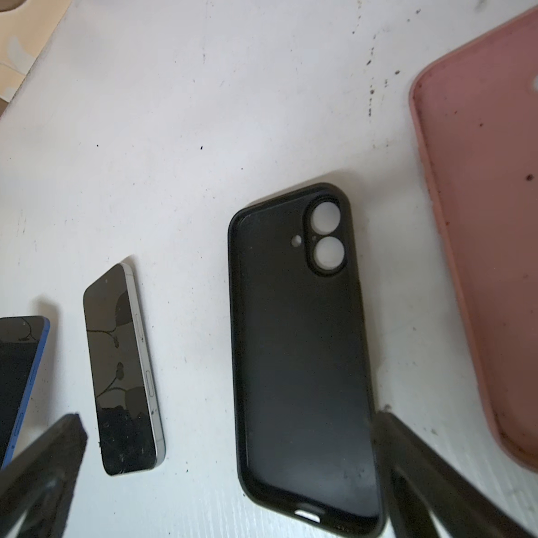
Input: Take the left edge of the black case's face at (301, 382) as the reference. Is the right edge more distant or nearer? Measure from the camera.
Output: nearer
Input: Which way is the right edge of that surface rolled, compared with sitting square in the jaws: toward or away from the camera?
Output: toward
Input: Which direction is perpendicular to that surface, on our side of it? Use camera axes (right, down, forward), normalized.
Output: [-0.51, -0.11, -0.85]
